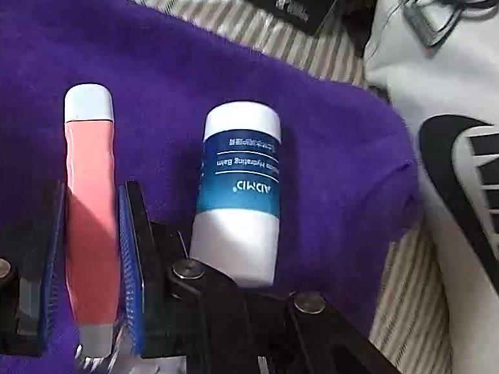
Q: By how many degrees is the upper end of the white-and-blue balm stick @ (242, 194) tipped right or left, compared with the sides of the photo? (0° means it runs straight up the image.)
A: 4 degrees right
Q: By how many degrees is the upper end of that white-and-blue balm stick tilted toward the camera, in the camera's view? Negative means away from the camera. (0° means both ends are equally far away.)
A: -20
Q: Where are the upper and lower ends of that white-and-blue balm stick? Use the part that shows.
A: (245, 101) and (233, 287)
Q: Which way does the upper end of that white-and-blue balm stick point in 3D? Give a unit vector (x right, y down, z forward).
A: x=0.03, y=-0.94, z=0.34
